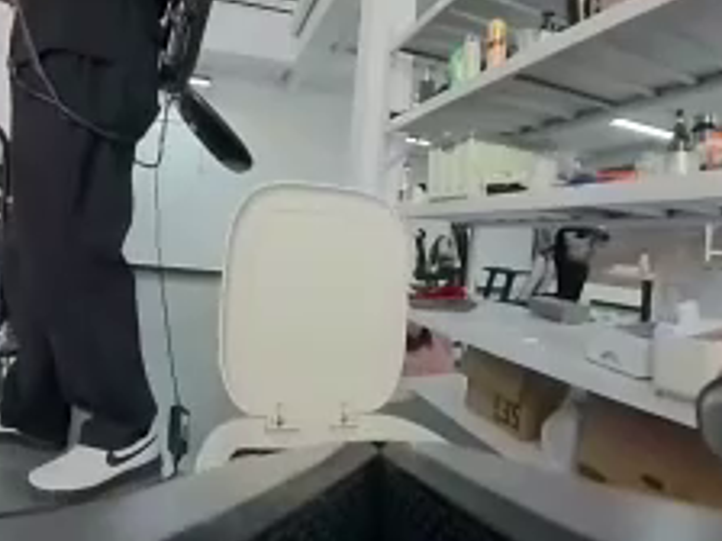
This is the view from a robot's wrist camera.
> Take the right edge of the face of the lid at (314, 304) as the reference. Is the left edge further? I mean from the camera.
no
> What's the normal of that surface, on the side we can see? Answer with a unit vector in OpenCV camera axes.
[0.28, -0.02, -0.96]
